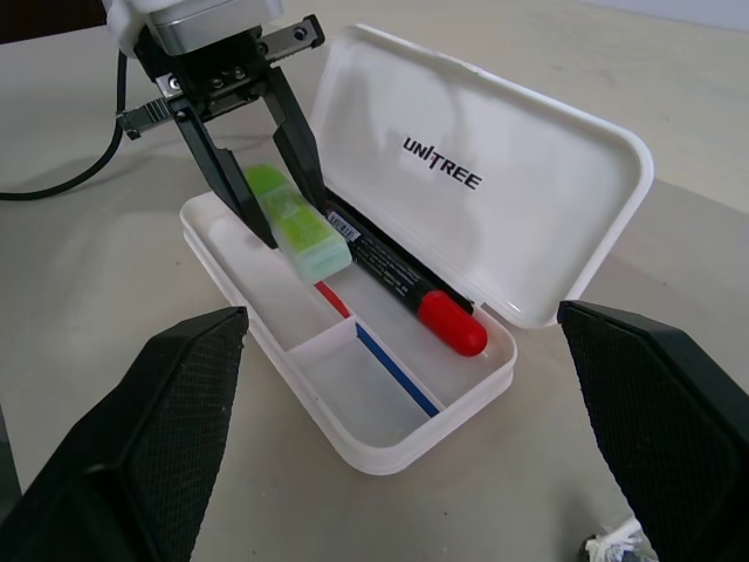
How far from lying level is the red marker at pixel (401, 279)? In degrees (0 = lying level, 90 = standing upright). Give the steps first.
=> Ends: left (323, 208); right (481, 351)
Axis, right to left (right, down, forward): x=-0.60, y=-0.57, z=0.57
Up: x=-0.04, y=-0.69, z=-0.72
Result: 1°
